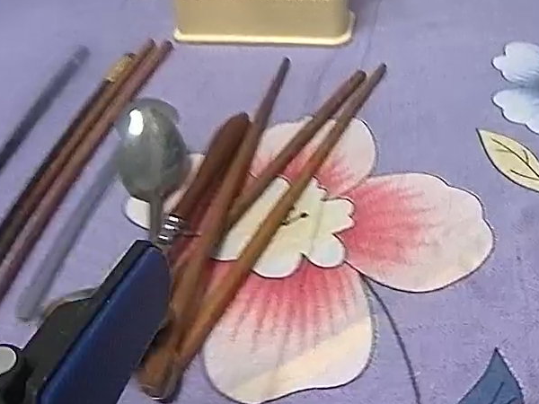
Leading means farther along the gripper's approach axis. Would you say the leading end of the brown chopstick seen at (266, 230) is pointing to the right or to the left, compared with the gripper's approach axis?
right
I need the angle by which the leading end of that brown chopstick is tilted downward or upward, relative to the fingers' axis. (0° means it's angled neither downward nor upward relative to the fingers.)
up by 14 deg
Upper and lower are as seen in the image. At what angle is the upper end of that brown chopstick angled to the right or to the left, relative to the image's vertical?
right by 35 deg
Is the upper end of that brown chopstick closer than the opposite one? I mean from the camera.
nope
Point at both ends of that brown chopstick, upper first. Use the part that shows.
(382, 65) and (153, 395)
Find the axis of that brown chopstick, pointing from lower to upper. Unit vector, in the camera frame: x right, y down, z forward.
(0.46, -0.62, 0.64)
